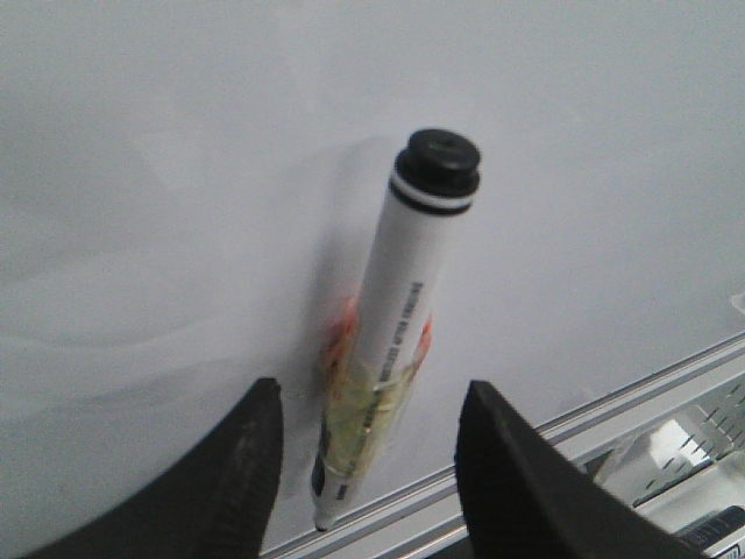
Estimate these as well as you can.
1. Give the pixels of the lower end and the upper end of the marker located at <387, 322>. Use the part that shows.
<319, 529> and <450, 131>
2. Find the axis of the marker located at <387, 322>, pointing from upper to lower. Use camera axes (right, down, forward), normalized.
[-0.22, 0.76, 0.61]
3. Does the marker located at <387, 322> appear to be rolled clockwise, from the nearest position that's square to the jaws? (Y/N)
Y
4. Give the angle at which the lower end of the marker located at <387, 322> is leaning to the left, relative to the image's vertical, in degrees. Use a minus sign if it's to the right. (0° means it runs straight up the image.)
18
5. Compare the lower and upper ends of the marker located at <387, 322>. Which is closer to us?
the upper end
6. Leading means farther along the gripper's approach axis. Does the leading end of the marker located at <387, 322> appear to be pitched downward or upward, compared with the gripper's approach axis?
downward
